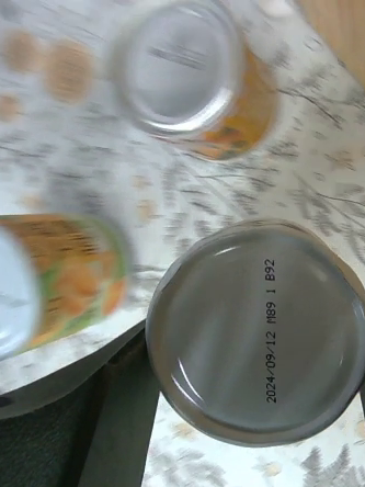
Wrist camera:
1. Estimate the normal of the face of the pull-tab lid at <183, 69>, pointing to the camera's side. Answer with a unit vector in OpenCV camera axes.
x=-0.44, y=0.03, z=-0.90
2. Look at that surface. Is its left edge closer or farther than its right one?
Farther.
